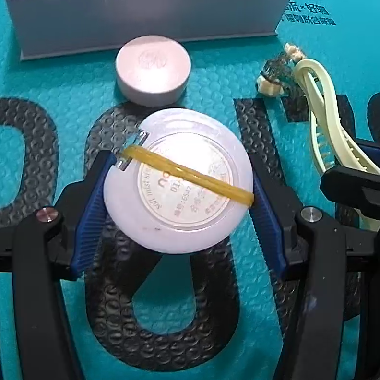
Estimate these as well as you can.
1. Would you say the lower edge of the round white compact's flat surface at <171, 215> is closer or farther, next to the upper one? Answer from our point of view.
closer
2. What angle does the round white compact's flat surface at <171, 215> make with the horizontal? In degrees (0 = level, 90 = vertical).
2°
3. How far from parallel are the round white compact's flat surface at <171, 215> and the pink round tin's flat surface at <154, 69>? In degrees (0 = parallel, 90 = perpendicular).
1°
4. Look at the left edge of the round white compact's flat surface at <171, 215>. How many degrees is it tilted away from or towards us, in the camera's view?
6° towards
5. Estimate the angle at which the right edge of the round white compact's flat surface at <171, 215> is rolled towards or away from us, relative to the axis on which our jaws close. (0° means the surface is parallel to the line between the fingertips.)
6° away
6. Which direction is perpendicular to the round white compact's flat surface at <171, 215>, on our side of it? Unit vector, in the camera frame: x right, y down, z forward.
[0.16, -0.23, -0.96]
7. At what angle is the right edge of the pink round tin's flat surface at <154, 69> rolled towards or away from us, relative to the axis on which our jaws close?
6° away
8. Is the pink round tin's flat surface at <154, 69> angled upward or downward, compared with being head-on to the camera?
up
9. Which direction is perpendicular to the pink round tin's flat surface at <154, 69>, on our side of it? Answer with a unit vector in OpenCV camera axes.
[0.17, -0.24, -0.96]
